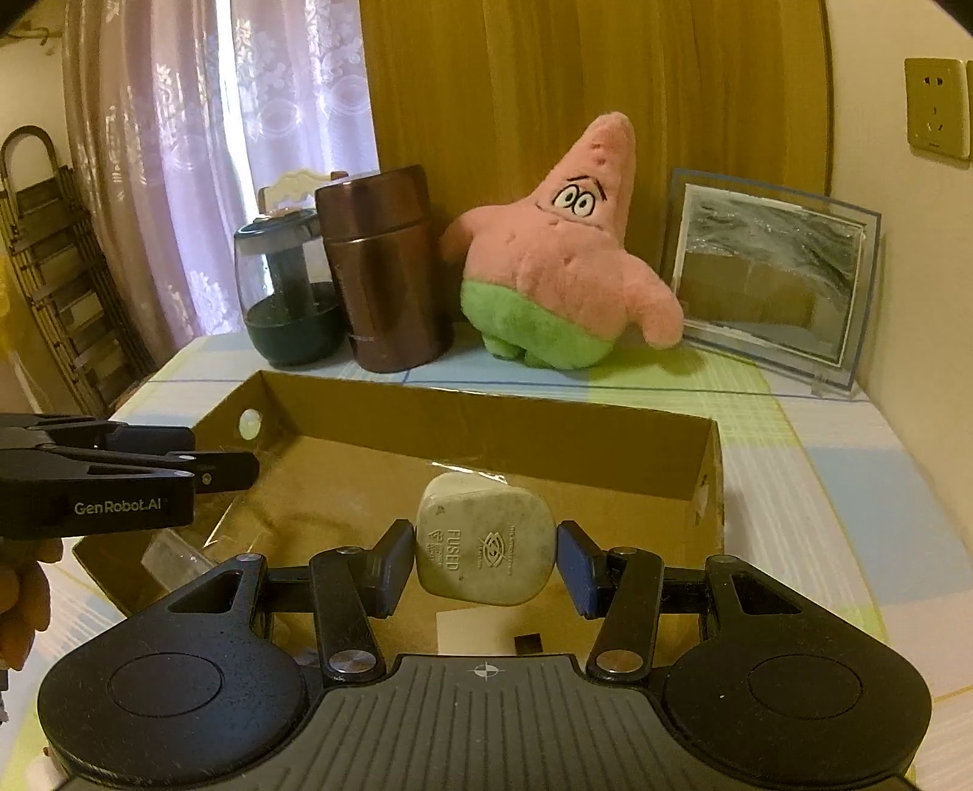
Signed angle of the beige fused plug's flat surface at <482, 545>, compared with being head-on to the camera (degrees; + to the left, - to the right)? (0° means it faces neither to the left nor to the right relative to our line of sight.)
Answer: -7
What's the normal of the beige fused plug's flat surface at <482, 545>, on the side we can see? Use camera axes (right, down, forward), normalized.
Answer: [0.13, -0.14, -0.98]
